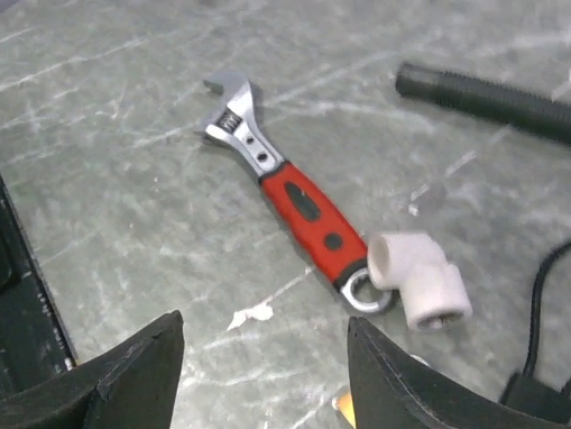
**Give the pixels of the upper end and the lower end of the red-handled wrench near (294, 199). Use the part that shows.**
(201, 83) and (383, 310)

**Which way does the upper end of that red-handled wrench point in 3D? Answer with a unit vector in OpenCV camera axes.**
[-0.51, -0.66, 0.55]

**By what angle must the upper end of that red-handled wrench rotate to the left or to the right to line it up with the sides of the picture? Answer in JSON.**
{"turn": "right", "degrees": 39}

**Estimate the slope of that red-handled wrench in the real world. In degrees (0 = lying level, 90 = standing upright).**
1 degree

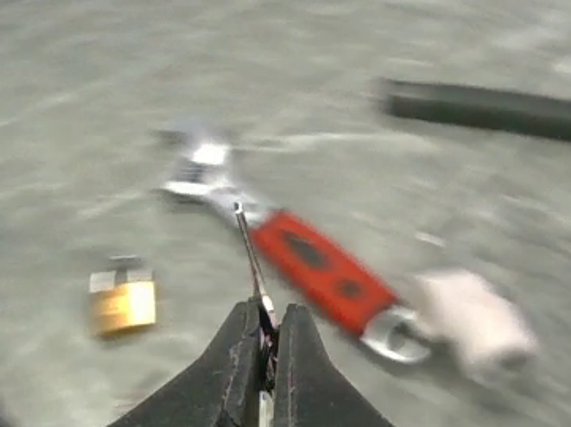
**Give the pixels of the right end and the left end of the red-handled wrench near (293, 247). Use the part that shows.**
(425, 359) and (162, 135)

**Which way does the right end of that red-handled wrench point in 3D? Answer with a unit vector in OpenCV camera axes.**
[0.64, 0.52, -0.57]

